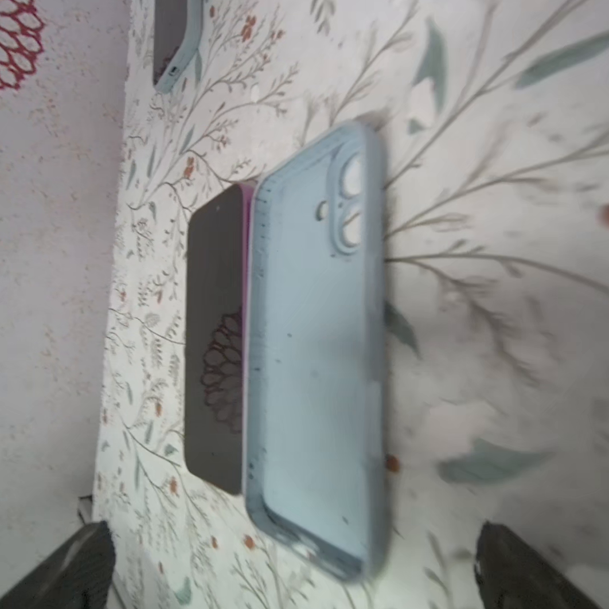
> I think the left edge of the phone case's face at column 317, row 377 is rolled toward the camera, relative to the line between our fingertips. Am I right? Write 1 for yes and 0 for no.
0
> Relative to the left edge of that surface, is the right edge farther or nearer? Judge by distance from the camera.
Nearer.
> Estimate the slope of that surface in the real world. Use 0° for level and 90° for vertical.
1 deg.
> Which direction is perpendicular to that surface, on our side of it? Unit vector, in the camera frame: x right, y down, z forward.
x=-0.76, y=-0.10, z=-0.64
